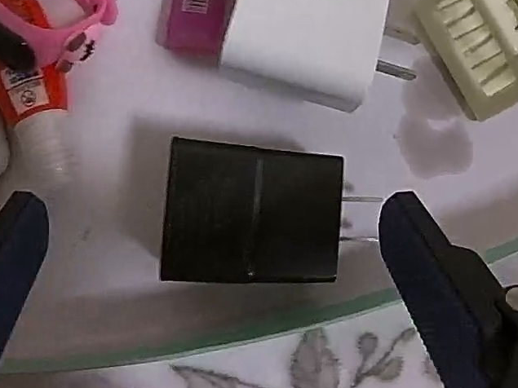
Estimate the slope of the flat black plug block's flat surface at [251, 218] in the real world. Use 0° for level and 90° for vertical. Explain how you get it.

Normal (right, down, forward): [0.10, -0.08, -0.99]
Up: [0.02, -0.05, -1.00]
Result: 5°

